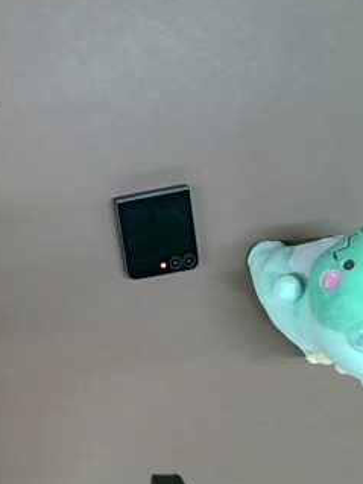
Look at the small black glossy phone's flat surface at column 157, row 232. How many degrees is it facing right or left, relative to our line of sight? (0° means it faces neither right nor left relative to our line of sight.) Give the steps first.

Normal (right, down, forward): [0.22, 0.20, -0.96]
Result: 11° right

